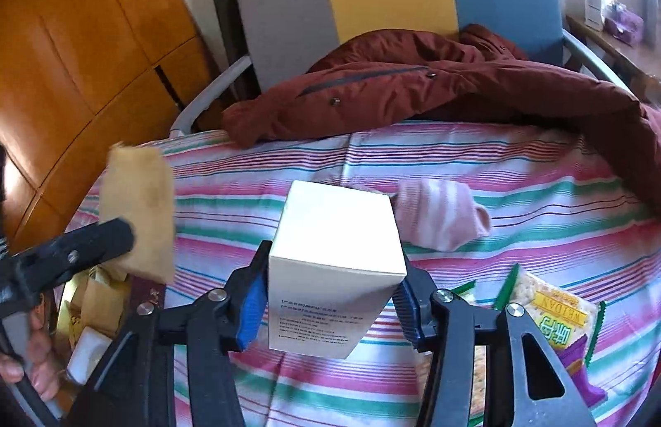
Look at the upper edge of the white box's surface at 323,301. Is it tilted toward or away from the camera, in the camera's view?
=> Toward the camera.
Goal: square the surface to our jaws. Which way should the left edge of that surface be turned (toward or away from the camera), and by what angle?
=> Turn it 3° toward the camera.
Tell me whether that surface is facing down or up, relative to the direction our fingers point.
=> Down.
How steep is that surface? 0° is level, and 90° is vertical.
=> 72°.
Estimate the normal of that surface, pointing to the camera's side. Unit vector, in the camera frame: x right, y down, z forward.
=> (-0.05, 0.59, -0.81)
